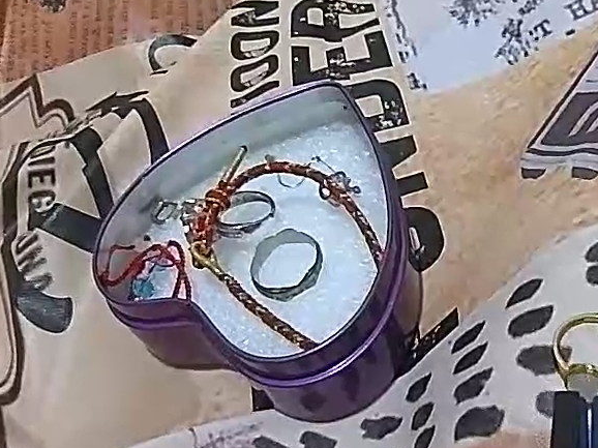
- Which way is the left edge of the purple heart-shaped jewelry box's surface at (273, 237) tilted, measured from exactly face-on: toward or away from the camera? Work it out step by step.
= Normal (right, down, forward): (-0.24, -0.63, -0.74)
Result: away
